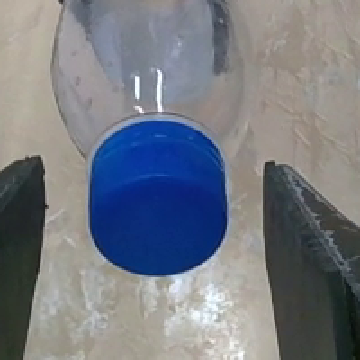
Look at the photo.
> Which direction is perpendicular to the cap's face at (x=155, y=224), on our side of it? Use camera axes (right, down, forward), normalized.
x=0.04, y=0.54, z=-0.84
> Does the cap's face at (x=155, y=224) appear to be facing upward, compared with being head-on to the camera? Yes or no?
No.
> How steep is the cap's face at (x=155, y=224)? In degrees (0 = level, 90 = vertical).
52 degrees.
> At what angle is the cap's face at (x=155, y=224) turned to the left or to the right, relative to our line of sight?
0 degrees.
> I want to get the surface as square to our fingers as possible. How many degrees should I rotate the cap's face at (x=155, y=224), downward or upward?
Turn it 24 degrees down.
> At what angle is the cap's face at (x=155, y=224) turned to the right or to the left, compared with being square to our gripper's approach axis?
2 degrees right.
